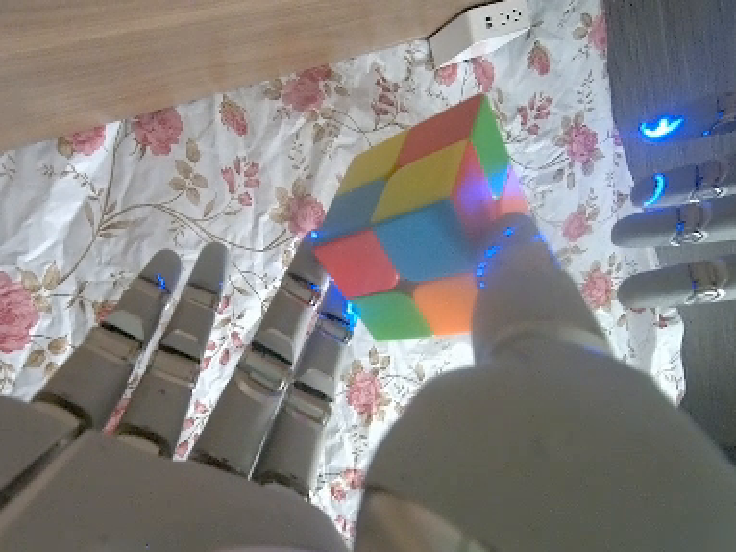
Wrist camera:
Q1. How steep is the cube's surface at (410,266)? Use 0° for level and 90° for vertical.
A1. 63 degrees.

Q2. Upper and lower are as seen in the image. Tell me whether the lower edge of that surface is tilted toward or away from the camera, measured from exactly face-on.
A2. Away.

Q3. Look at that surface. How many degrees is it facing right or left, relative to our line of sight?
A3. 15 degrees left.

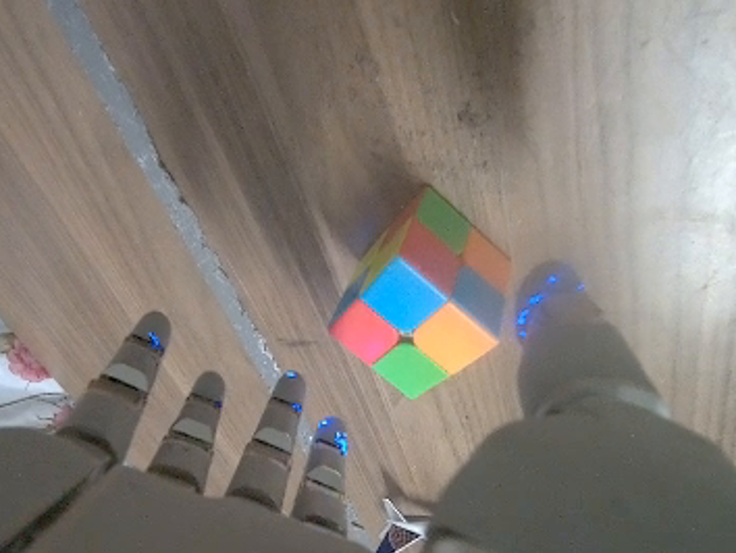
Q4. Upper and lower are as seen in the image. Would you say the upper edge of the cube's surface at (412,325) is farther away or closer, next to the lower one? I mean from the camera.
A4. Closer.

